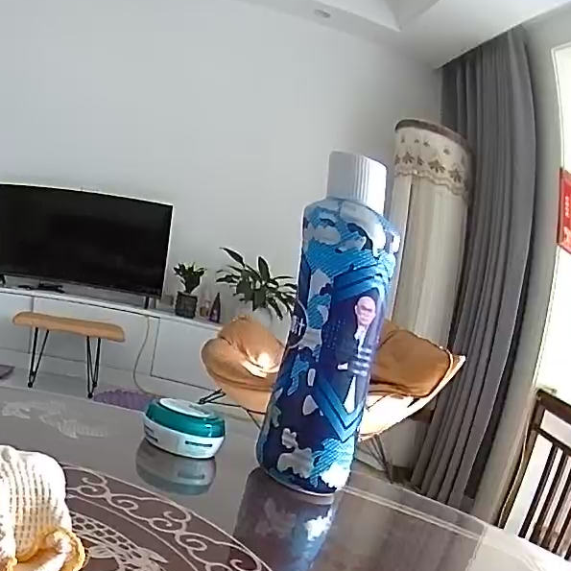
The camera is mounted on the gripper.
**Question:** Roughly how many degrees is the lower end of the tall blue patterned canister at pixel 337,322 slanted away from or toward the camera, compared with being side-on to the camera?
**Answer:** Away by 2°

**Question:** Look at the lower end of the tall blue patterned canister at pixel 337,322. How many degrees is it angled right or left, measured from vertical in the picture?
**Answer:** Left by 12°

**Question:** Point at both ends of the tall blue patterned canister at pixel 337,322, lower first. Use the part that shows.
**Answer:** 292,488 and 363,156

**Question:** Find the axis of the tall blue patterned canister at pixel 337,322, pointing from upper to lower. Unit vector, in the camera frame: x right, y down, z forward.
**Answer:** x=-0.24, y=0.97, z=-0.01

